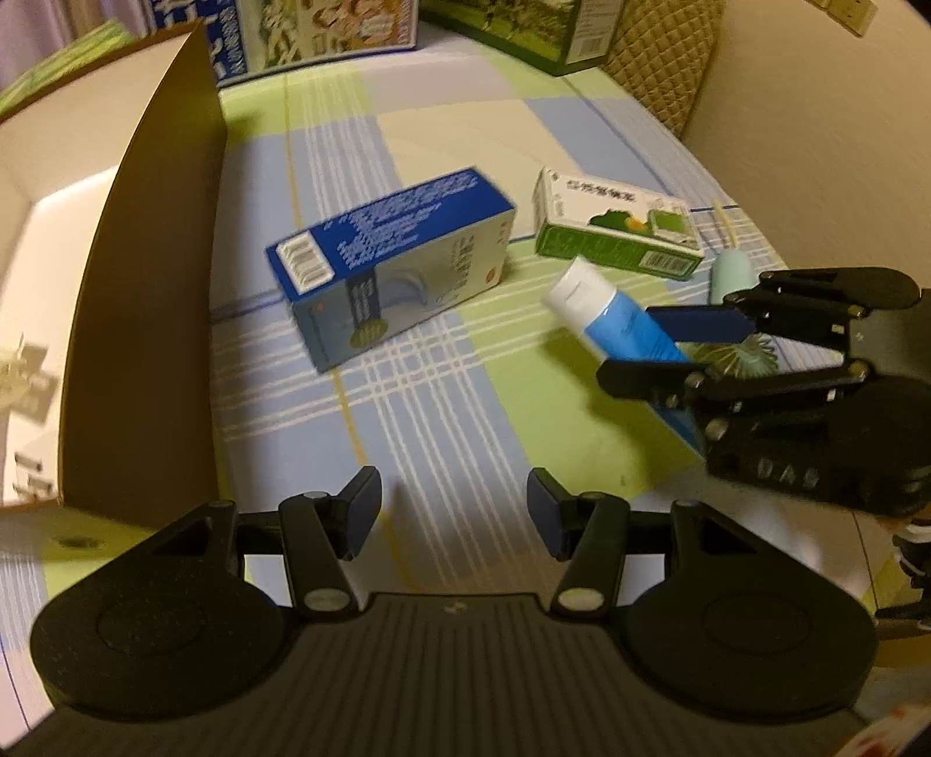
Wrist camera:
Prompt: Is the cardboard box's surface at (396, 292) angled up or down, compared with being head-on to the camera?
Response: Down

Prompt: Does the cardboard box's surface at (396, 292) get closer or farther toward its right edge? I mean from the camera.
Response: Farther

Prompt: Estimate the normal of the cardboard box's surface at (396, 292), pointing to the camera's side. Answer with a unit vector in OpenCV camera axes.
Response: x=0.56, y=0.76, z=-0.33

